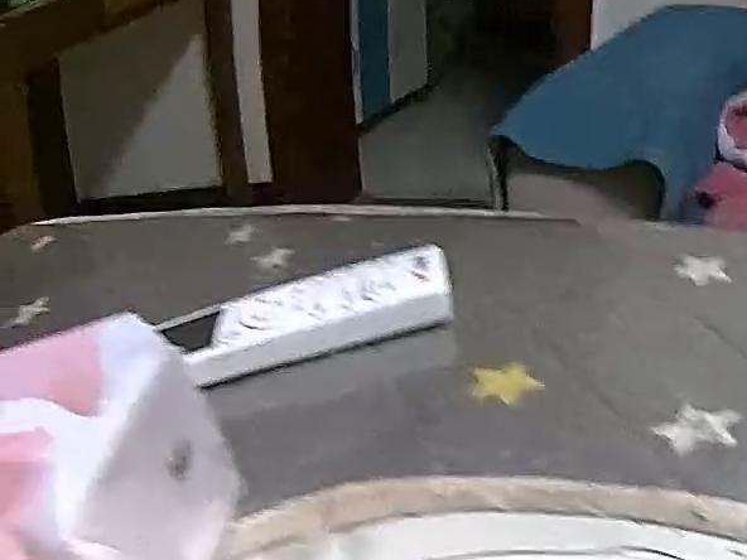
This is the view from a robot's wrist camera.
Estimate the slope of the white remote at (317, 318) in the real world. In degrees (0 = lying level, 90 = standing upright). 0 deg
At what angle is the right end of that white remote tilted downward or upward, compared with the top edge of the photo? 17 deg upward
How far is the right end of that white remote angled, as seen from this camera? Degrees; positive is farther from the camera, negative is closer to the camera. -5
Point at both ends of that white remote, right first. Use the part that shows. (451, 280) and (186, 361)
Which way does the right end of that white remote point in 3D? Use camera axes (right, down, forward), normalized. [0.98, -0.22, -0.02]
